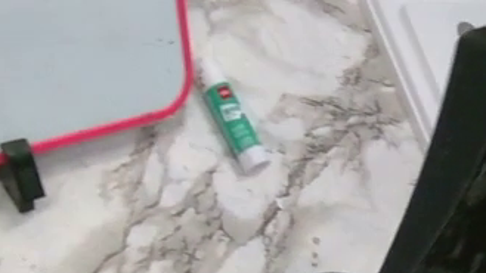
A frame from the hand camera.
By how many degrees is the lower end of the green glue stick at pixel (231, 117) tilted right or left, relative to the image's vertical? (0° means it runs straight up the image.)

right by 26°

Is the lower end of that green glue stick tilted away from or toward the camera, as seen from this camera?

toward the camera

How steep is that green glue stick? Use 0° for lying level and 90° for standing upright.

2°

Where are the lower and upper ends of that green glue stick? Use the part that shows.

(257, 171) and (203, 59)

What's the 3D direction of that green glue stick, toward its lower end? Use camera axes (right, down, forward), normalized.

(0.42, 0.87, -0.28)

